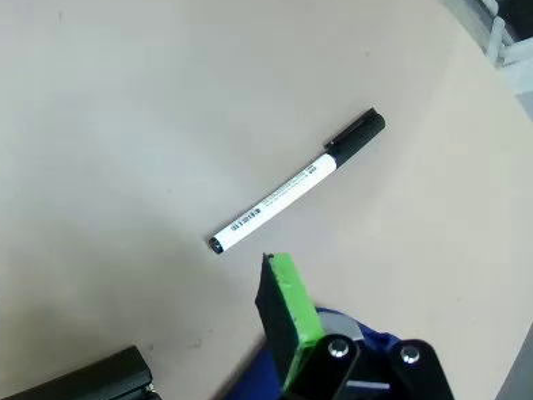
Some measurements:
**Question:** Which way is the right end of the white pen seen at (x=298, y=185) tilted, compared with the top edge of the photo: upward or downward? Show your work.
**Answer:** Ends: right (x=381, y=116); left (x=211, y=249)
Result: upward

